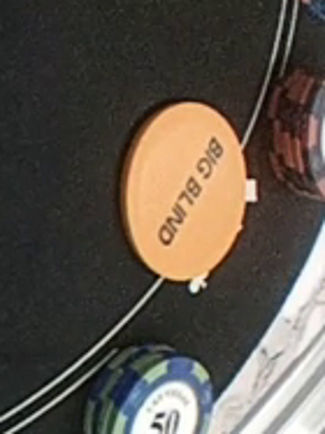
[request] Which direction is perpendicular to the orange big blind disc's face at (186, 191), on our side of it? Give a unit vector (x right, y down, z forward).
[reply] (0.67, 0.13, -0.73)
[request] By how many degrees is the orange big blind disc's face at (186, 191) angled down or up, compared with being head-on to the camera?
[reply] Down by 8°
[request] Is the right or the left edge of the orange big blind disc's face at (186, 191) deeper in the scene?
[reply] Right
